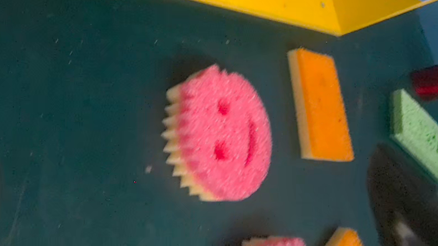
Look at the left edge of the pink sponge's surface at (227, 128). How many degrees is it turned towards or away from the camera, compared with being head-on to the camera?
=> 40 deg towards.
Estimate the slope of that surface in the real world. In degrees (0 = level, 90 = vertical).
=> 1 deg.
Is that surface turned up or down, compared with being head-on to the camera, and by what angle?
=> 8 deg up.
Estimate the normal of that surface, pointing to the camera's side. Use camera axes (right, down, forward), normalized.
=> x=0.63, y=-0.12, z=-0.77
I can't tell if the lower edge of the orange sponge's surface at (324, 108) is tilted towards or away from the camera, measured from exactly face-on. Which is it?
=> Towards.
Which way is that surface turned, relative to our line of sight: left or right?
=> Right.
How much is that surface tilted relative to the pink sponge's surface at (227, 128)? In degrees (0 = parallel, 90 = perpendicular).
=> 1 deg.
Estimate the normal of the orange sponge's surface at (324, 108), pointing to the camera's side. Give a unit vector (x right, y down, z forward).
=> x=0.62, y=-0.12, z=-0.78
